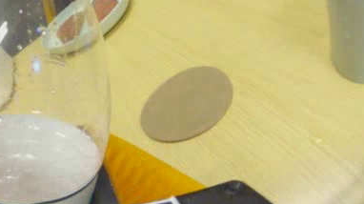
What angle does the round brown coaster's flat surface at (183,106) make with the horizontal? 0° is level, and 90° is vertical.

1 degree

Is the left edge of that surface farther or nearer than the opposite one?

Farther

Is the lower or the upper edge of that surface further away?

Upper

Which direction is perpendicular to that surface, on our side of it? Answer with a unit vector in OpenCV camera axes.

x=-0.42, y=-0.59, z=-0.69

